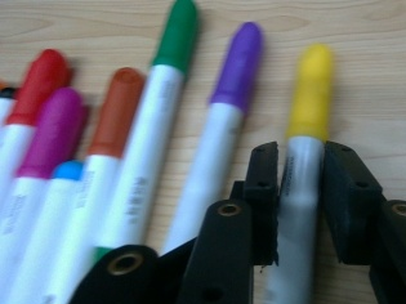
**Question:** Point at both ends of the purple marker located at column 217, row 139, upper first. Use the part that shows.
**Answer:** column 256, row 23 and column 179, row 255

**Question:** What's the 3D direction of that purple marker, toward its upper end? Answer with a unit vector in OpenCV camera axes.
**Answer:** x=0.31, y=-0.93, z=0.21

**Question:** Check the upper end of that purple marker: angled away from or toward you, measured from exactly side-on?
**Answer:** Away from me.

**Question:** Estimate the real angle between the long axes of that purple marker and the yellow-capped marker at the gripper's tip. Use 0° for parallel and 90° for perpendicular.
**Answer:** 6 deg.

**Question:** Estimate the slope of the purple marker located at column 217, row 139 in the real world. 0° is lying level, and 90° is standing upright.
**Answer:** 2 deg.

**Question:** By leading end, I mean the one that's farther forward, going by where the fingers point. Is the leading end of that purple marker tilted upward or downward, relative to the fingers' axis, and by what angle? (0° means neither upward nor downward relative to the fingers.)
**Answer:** 56 deg upward.

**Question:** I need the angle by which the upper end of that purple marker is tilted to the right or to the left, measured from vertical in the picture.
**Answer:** 18 deg to the right.

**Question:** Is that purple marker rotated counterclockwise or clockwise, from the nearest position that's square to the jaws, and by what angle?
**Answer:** 17 deg clockwise.

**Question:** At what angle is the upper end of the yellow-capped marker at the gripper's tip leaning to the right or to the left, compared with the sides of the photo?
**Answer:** 8 deg to the right.

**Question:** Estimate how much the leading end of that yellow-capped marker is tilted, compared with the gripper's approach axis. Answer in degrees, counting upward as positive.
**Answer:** 52

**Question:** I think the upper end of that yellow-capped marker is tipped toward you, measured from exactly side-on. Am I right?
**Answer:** No.

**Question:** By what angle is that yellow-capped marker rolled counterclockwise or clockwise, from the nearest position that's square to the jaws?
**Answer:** 12 deg clockwise.

